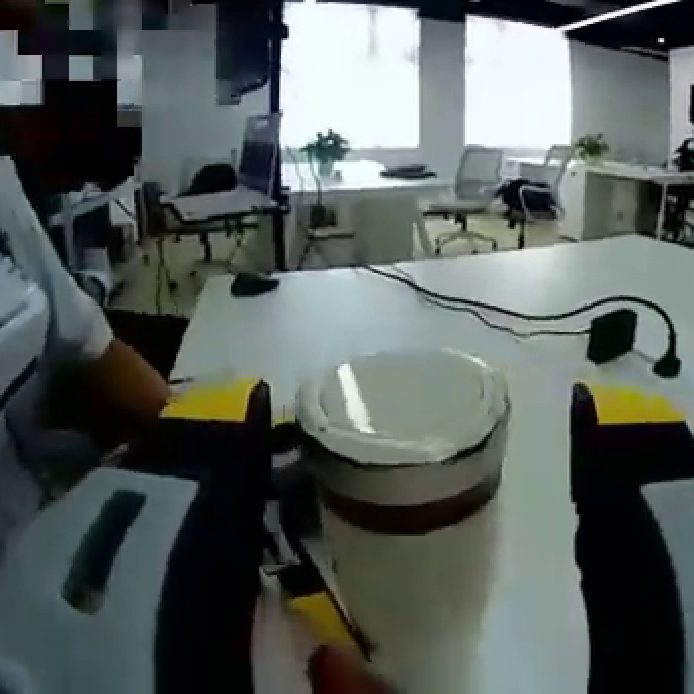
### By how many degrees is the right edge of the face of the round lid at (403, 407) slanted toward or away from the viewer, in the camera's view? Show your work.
Normal (right, down, forward): x=-0.11, y=-0.84, z=-0.54
Result: 5° toward.

